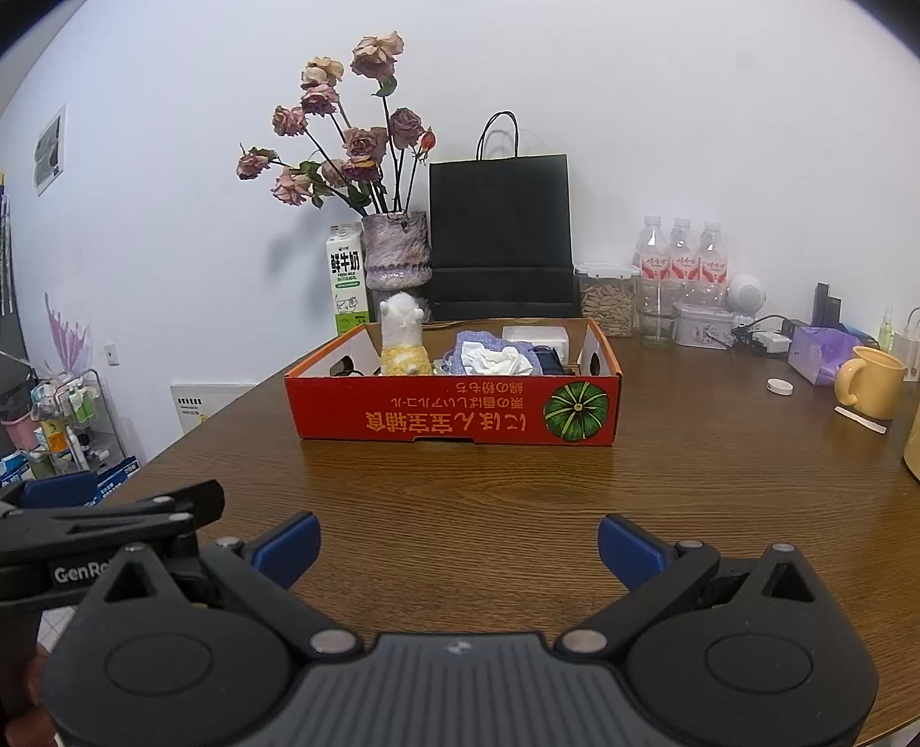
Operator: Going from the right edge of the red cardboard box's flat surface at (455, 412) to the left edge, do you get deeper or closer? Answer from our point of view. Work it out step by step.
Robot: Normal (right, down, forward): (-0.16, 0.39, -0.91)
Result: Deeper.
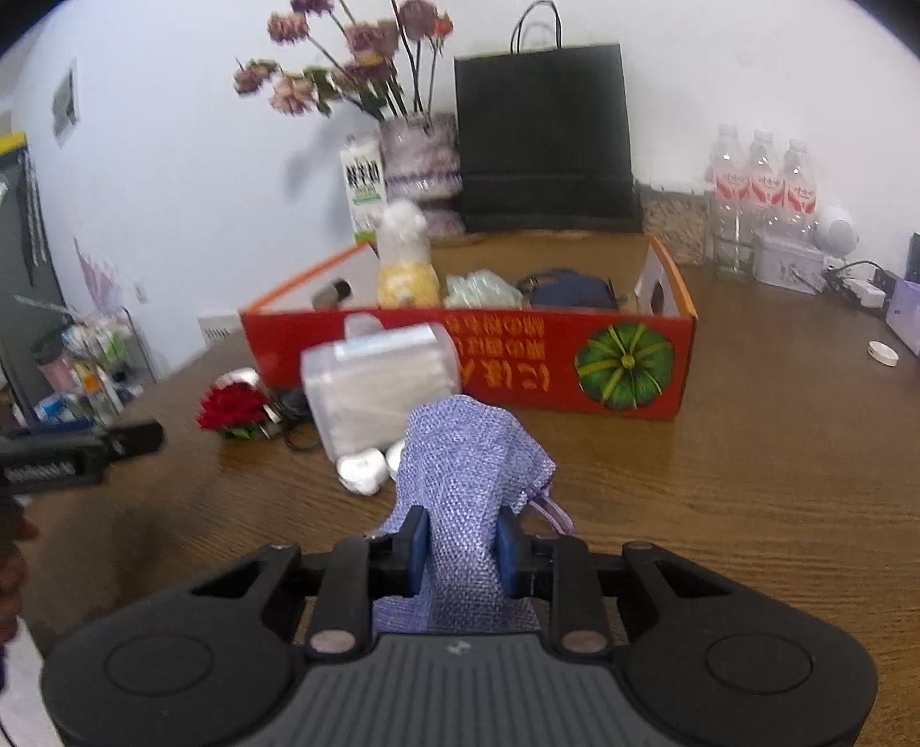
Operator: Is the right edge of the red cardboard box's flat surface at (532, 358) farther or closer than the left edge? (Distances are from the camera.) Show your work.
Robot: Normal (right, down, forward): (-0.29, 0.53, -0.80)
Result: Closer.
